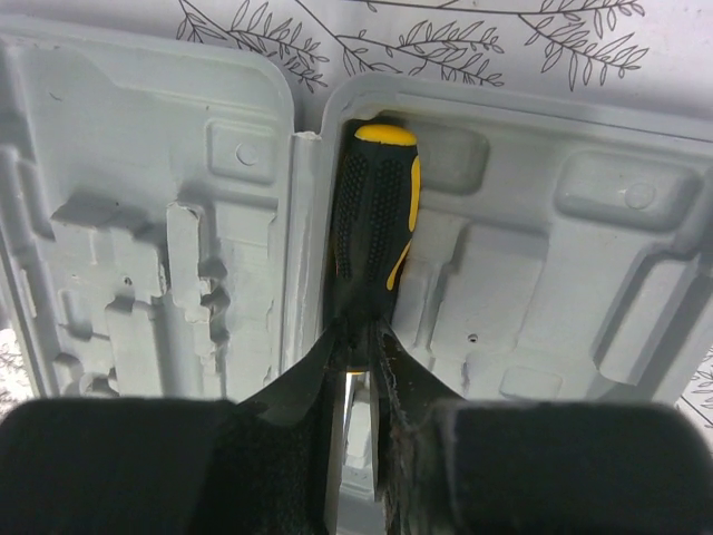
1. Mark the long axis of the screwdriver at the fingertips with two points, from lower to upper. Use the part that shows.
(x=359, y=330) and (x=386, y=124)
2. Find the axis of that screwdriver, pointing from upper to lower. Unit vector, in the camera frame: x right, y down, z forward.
[-0.10, 0.85, 0.51]
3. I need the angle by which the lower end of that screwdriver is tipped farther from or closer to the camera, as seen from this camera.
27° farther from the camera.
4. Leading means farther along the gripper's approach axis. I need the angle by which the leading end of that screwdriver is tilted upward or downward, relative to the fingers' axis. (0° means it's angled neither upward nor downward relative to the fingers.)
72° upward.
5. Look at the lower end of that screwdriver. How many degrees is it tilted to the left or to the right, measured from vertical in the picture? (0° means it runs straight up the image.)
7° to the left.
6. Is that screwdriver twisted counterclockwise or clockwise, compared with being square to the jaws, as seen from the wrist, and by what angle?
6° clockwise.
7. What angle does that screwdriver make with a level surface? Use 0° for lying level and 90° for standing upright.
7°.
